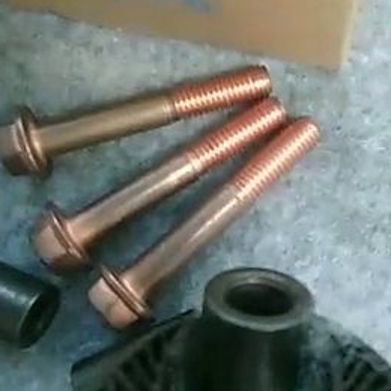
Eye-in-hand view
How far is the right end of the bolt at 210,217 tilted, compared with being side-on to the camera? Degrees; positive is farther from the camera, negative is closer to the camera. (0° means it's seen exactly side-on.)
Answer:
5
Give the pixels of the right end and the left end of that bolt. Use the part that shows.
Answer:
314,122 and 102,315
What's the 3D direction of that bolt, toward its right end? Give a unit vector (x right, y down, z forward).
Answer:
(0.74, -0.67, 0.09)
